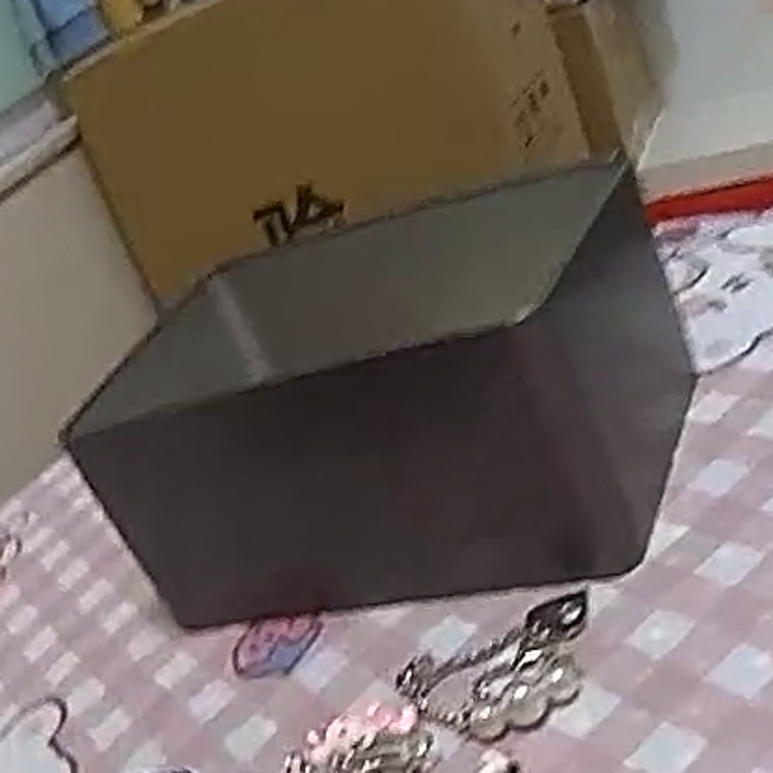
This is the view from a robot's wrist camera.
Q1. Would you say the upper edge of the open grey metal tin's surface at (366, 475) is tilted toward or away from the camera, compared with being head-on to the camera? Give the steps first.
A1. Normal (right, down, forward): x=-0.35, y=0.53, z=-0.77
Result: toward the camera

